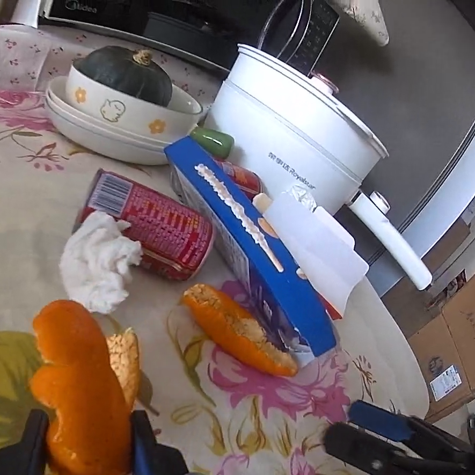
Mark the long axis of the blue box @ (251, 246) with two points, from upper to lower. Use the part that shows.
(171, 143) and (313, 359)
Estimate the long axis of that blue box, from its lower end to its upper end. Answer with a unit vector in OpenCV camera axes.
(-0.51, -0.77, 0.38)
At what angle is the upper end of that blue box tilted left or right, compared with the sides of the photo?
33° left
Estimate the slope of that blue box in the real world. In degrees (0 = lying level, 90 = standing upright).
5°
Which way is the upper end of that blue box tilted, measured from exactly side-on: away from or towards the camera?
away
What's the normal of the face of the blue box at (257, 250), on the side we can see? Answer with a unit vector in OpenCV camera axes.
(0.00, -0.51, -0.86)
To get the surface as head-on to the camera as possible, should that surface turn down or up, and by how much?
turn it 28° down
